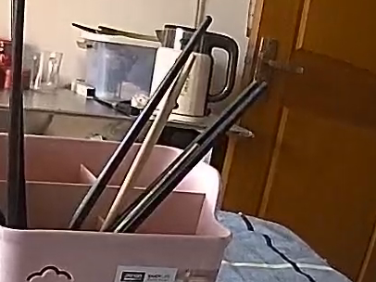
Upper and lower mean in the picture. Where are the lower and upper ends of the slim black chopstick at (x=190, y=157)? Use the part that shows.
(x=116, y=236) and (x=264, y=80)
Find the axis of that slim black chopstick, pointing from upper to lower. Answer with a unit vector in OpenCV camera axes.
[-0.68, 0.73, -0.10]
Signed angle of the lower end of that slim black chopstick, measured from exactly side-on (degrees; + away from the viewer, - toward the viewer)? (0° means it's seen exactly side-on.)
-5
